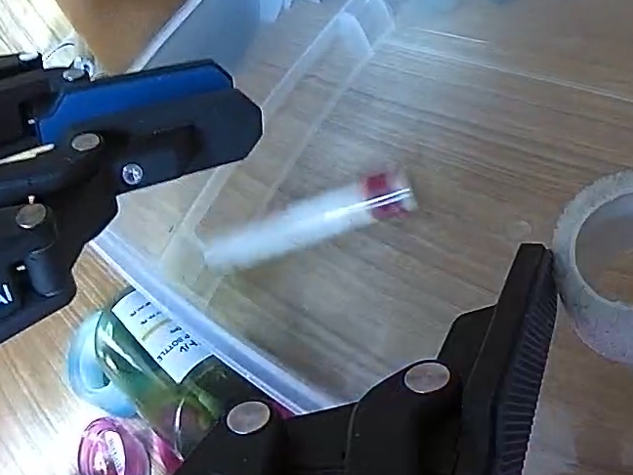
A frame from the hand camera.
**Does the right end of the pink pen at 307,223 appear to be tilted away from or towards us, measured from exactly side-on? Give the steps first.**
Ends: right 411,184; left 206,261
Axis, left to right (right, down, forward): [0.88, -0.33, -0.33]
Result: towards

